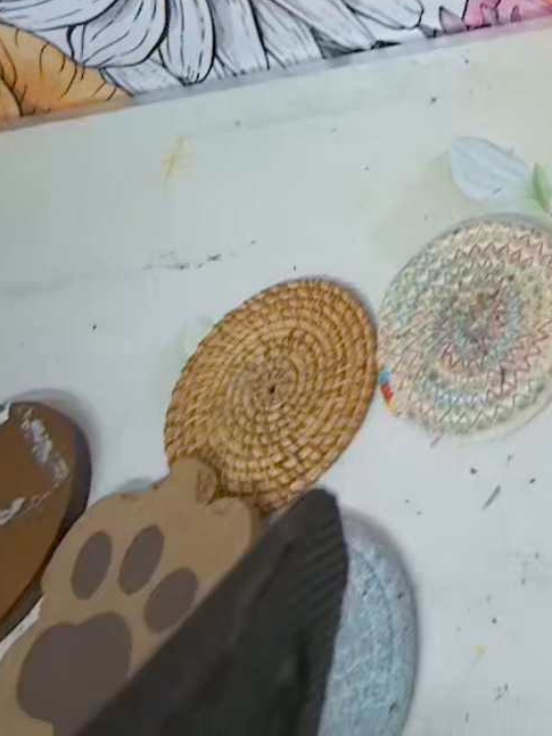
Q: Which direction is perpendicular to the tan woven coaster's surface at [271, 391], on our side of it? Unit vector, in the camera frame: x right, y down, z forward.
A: x=-0.50, y=-0.40, z=-0.77
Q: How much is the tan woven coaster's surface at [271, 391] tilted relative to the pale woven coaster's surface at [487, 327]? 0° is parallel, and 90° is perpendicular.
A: 0°
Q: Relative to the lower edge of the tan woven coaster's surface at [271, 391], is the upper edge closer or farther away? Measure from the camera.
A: farther away
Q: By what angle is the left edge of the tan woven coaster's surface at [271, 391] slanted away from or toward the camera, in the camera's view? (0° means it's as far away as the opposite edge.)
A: 33° away from the camera
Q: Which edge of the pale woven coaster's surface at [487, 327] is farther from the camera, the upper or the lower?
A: the upper edge
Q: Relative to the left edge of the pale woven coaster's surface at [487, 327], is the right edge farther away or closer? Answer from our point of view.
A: closer
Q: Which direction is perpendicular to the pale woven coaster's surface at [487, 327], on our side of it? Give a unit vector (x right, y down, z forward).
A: x=-0.50, y=-0.40, z=-0.76
